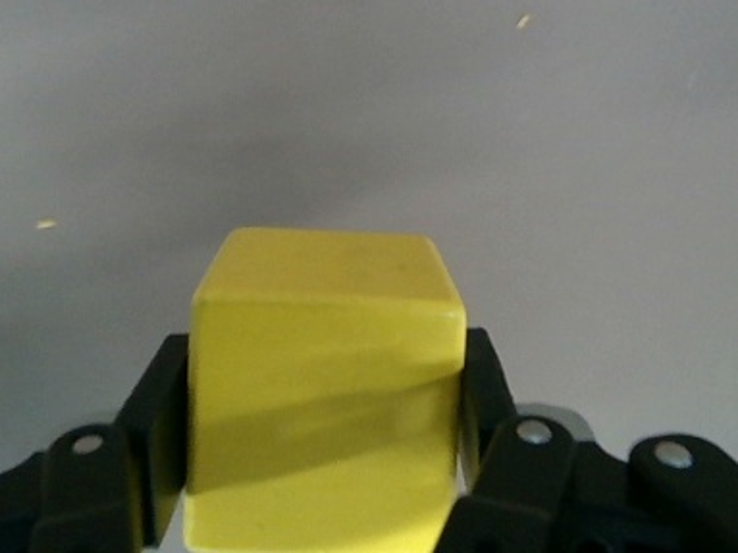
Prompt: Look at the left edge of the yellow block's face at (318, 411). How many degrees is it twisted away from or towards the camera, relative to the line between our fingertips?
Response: towards by 1°

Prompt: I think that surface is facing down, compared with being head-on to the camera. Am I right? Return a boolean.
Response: true

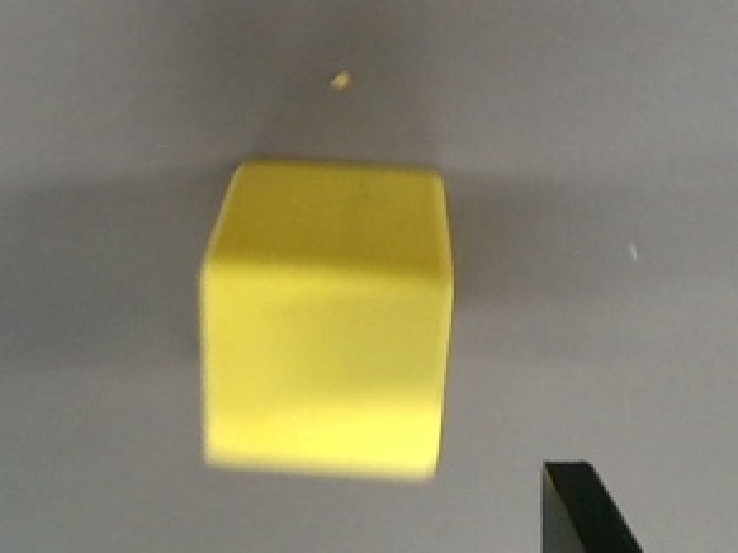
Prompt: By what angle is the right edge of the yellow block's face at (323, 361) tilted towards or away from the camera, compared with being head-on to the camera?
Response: towards by 6°

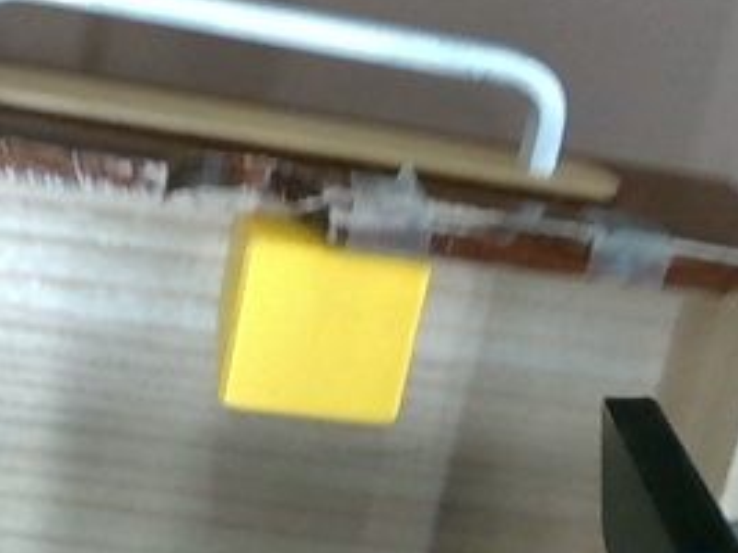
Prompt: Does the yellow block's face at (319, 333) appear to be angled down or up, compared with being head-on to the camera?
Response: down

